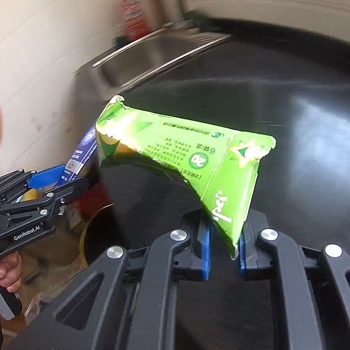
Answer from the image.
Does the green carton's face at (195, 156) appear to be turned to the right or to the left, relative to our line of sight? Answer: to the left
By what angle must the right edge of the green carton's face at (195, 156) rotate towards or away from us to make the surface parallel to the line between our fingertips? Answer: turn it 7° away from us
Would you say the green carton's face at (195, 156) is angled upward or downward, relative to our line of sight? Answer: upward
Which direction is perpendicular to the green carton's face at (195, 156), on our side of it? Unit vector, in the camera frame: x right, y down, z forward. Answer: (-0.30, -0.54, -0.78)
